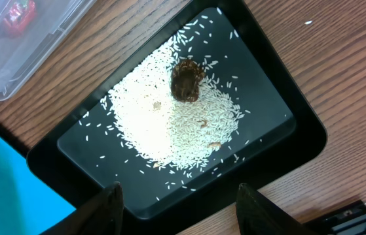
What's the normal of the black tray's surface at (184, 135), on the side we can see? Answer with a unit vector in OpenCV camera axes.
(-0.03, 0.38, -0.92)

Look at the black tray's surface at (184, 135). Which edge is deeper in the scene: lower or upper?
lower

